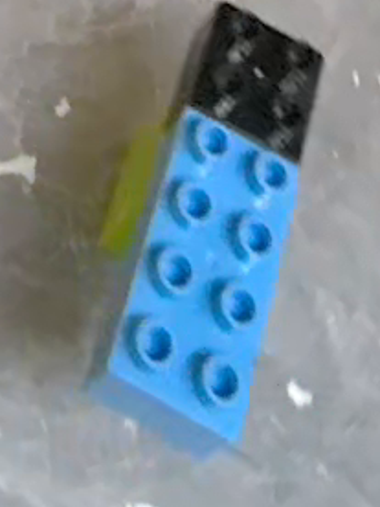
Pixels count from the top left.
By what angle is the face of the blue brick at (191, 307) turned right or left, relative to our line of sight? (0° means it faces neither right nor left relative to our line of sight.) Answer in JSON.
{"direction": "right", "degrees": 21}

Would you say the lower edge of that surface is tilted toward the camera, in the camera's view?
yes

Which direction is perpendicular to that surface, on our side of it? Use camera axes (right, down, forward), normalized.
[0.34, -0.30, -0.89]

